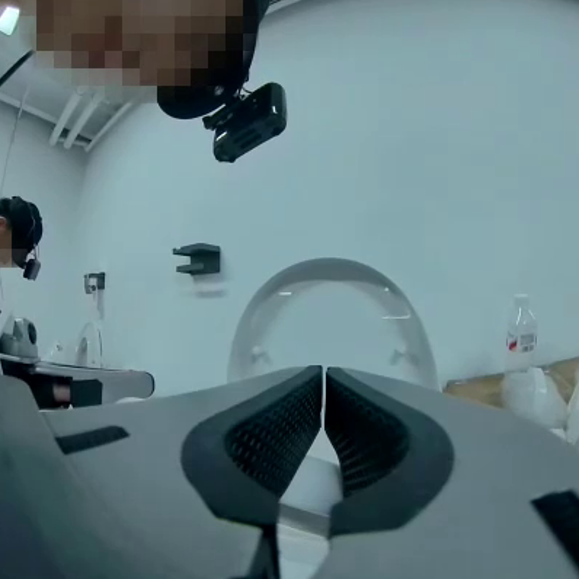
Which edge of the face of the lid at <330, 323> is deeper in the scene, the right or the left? Left.
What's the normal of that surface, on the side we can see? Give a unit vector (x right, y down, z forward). [-0.39, -0.17, -0.91]
